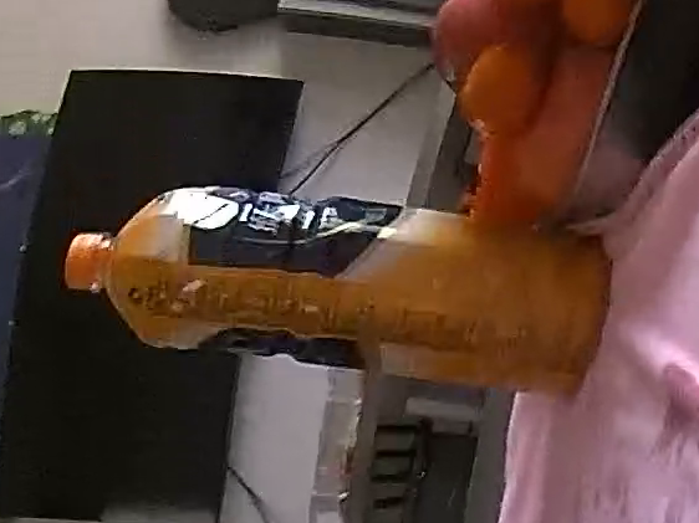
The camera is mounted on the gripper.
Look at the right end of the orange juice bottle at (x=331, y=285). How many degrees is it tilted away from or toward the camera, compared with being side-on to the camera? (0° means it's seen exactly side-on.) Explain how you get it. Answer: Ends: right (x=599, y=335); left (x=66, y=257)
Axis, left to right (right, down, forward): [0.98, 0.20, -0.07]
Result: 5° toward the camera
